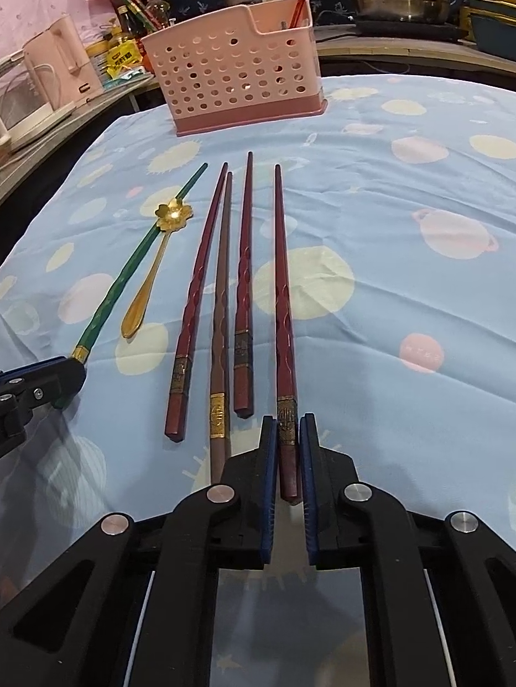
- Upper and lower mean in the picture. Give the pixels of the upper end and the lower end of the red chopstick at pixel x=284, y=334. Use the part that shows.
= x=277, y=164 and x=291, y=503
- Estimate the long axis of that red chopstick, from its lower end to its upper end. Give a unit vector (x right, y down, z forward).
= [0.01, -0.81, 0.59]
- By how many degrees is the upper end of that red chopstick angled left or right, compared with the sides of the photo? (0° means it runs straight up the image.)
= Left by 2°
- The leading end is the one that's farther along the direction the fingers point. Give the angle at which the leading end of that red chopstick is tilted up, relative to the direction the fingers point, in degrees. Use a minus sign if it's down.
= 39
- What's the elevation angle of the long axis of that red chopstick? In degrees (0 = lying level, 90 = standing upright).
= 3°
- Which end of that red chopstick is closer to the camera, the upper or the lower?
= Lower
